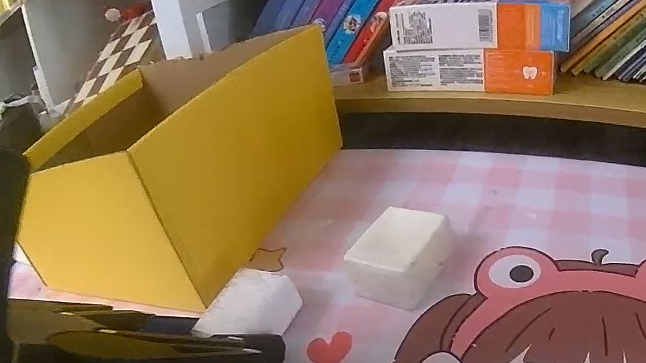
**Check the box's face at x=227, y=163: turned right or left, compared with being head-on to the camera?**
Right

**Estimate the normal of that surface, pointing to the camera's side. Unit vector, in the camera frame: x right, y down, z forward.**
[0.86, 0.02, -0.50]

